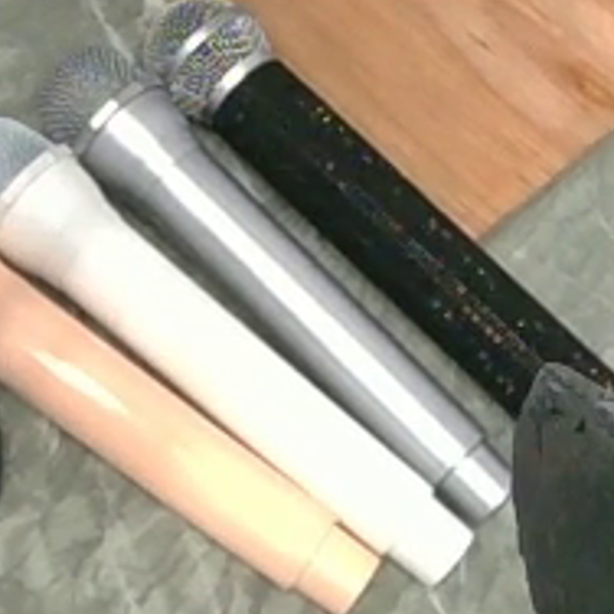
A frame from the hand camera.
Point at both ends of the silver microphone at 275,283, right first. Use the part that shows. 504,501 and 55,72
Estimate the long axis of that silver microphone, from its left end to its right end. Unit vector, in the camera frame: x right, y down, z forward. (0.72, 0.69, -0.12)
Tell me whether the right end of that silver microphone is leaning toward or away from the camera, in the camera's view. Toward the camera
